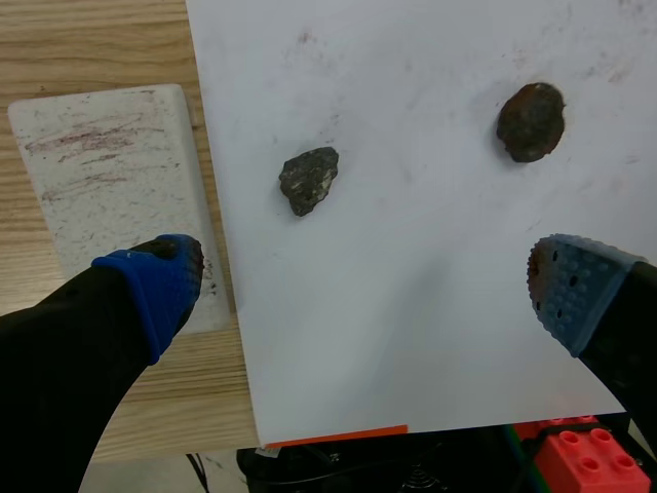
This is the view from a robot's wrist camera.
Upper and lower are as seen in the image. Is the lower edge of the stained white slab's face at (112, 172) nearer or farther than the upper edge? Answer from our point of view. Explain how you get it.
Normal (right, down, forward): [0.03, 0.32, -0.95]
Result: Farther.

